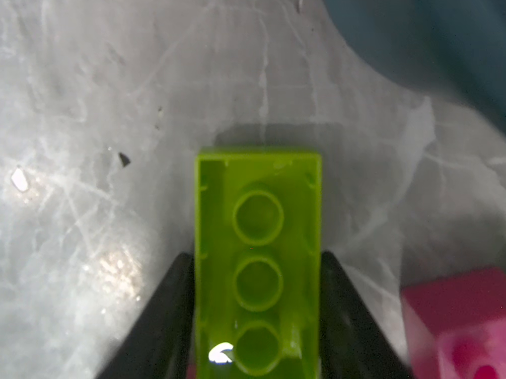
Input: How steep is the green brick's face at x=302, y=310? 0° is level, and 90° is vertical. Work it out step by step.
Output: Normal (right, down, forward): [-0.01, 0.30, -0.95]
Up: [0.05, 0.32, -0.95]
Result: 3 deg
